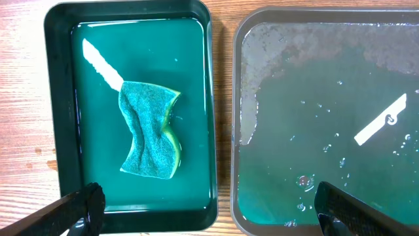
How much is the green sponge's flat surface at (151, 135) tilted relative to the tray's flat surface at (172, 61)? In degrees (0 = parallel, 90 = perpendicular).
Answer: 1°
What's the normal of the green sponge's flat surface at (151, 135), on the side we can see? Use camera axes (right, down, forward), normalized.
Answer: [0.00, 0.07, -1.00]
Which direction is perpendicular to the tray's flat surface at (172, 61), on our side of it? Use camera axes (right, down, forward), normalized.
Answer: [0.00, 0.08, -1.00]
